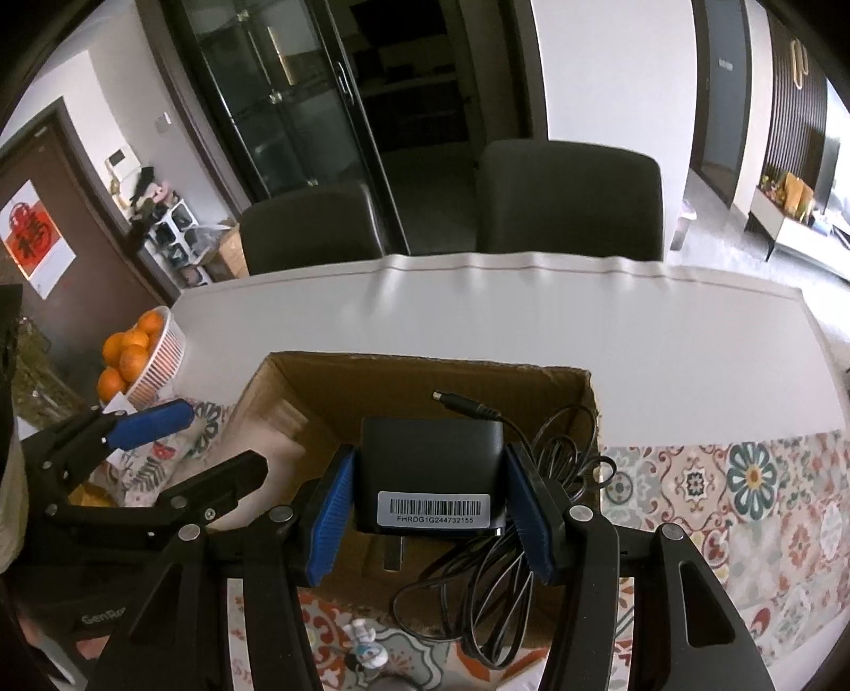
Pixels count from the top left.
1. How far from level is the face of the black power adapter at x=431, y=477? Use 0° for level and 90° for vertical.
17 deg.
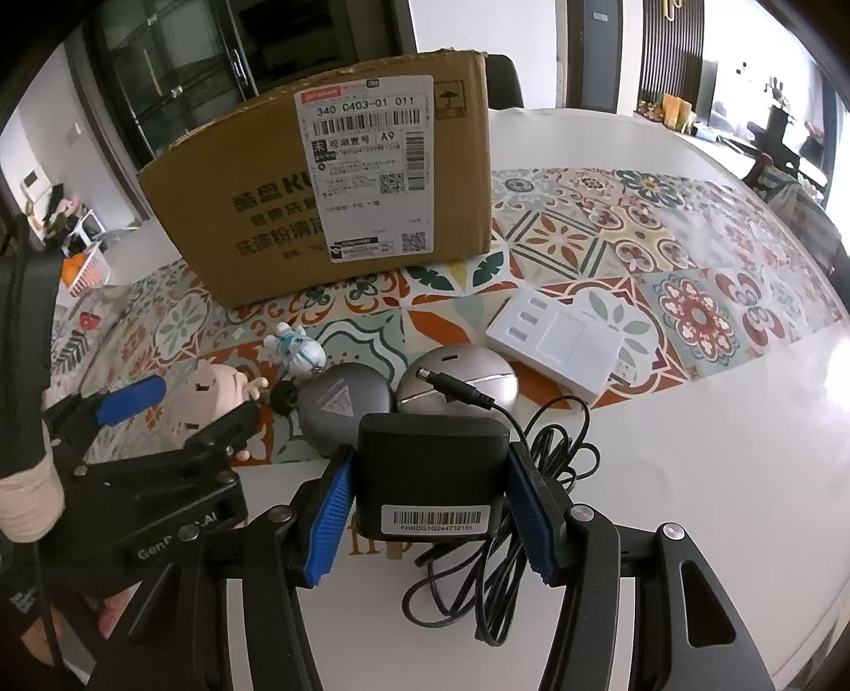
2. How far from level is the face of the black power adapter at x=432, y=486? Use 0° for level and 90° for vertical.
25 deg.
